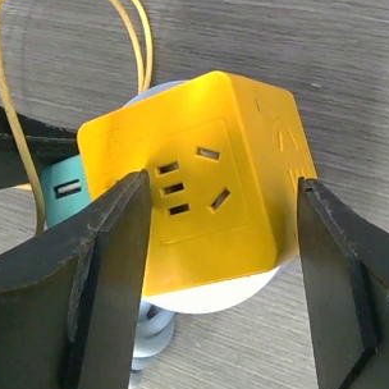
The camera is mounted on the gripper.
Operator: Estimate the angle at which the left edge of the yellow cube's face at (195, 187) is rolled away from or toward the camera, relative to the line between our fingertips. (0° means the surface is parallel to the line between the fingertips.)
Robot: away by 22°
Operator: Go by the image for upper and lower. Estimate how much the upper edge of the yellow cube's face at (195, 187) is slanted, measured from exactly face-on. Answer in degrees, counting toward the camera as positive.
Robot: 6
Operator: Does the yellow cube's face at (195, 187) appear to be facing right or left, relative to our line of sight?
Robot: left
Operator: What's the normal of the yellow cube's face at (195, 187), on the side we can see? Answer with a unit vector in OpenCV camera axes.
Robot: x=-0.44, y=0.11, z=-0.89
